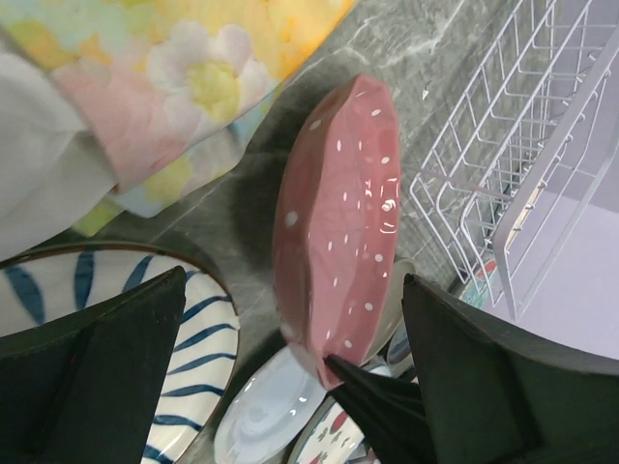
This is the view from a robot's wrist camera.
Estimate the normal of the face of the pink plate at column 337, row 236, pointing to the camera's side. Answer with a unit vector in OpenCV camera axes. [0.91, 0.13, -0.38]
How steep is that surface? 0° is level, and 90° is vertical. 23°
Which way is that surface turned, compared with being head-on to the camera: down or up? Down
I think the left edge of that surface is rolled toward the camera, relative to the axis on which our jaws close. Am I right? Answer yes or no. Yes
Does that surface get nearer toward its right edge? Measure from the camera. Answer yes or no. No
